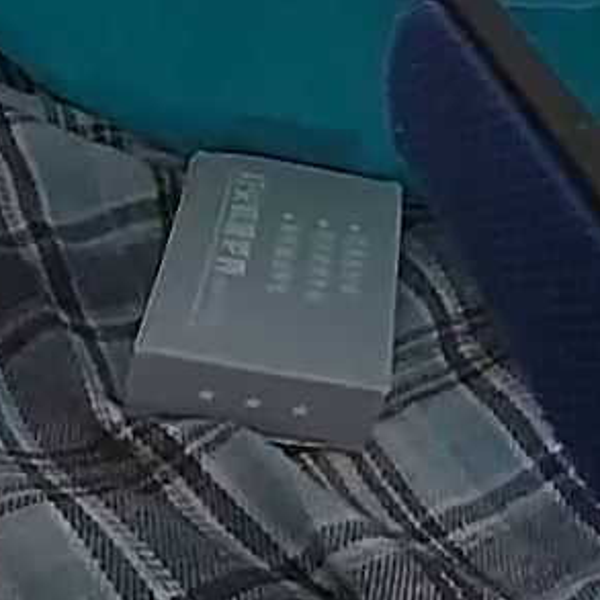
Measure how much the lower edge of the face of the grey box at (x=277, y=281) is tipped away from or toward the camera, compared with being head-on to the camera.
46 deg toward the camera
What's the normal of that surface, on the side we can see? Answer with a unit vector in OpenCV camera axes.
x=0.19, y=-0.69, z=-0.69
